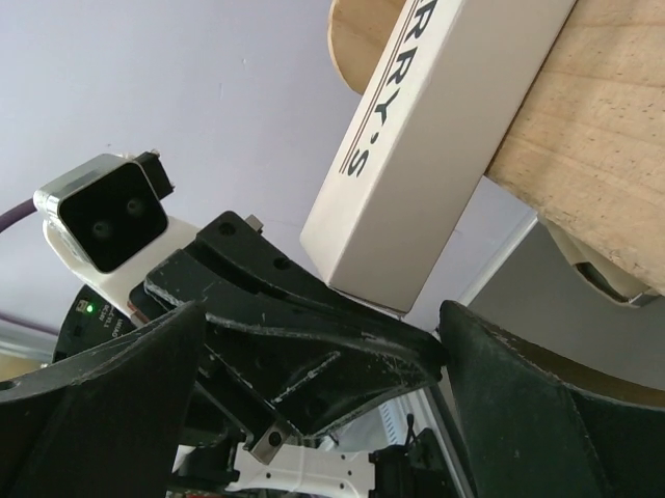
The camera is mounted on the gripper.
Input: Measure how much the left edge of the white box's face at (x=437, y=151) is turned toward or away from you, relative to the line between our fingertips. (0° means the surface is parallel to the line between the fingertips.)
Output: toward me by 8°
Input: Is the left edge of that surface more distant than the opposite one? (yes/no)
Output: no
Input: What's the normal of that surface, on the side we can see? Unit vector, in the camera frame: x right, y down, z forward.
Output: [0.15, 0.28, -0.95]
